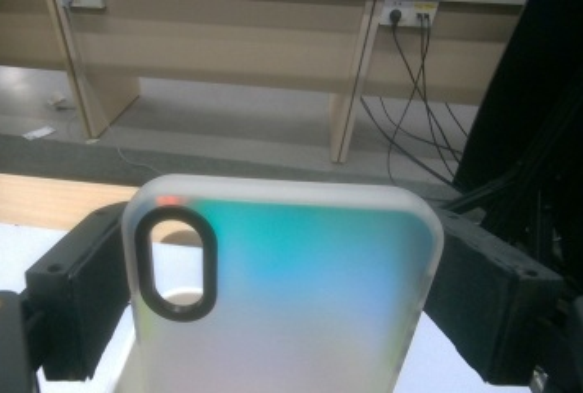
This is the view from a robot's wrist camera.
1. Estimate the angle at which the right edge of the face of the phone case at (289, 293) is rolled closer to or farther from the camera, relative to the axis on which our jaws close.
Closer to the camera by 1°
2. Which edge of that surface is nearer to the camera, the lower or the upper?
The upper edge
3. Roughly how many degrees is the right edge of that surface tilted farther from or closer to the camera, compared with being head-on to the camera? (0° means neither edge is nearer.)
Farther from the camera by 7°
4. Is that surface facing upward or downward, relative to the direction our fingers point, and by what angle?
Downward by 5°
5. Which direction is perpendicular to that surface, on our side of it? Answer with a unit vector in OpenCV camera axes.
[0.12, 0.39, -0.91]
